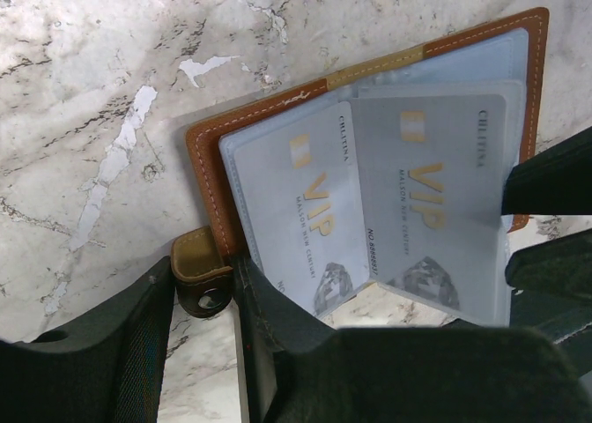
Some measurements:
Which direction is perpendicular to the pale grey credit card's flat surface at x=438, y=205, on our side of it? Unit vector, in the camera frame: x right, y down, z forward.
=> x=-0.67, y=0.41, z=-0.62
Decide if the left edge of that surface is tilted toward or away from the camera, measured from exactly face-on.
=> away from the camera
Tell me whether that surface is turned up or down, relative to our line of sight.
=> down
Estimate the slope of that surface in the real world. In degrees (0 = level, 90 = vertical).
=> 72 degrees
